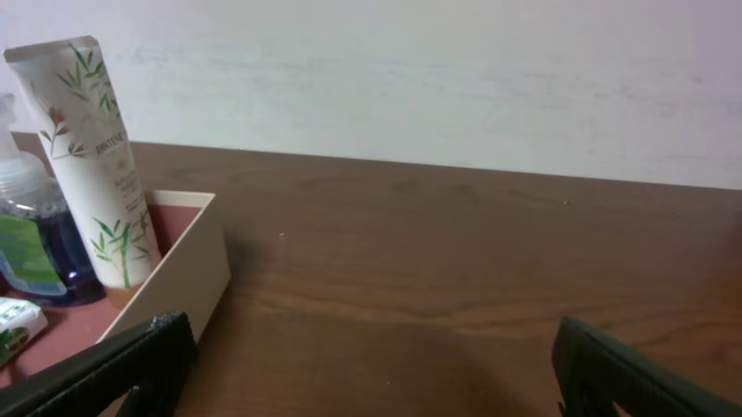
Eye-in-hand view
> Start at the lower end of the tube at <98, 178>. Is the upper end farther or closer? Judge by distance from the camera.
Closer.
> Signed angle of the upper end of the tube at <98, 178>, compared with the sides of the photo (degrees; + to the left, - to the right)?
21
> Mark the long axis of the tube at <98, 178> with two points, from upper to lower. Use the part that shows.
<45, 36> and <143, 298>
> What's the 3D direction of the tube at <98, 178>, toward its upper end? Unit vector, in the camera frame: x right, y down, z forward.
x=-0.02, y=-0.89, z=-0.46
